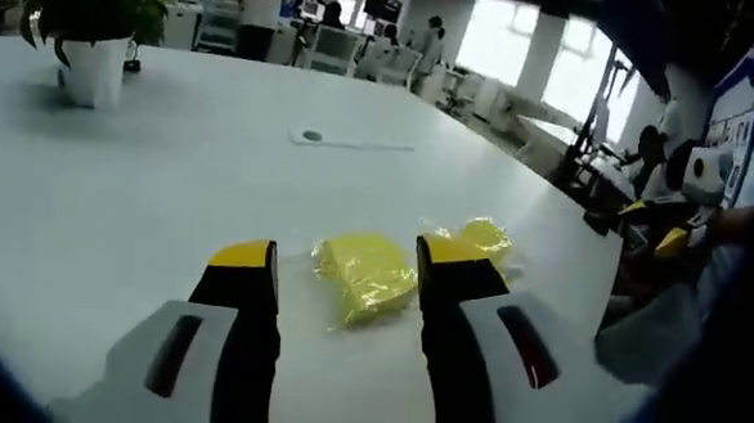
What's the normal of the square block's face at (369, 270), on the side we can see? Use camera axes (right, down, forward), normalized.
[0.33, -0.70, -0.63]
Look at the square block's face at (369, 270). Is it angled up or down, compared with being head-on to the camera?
Up.
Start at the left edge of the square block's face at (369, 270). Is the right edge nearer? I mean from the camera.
No.
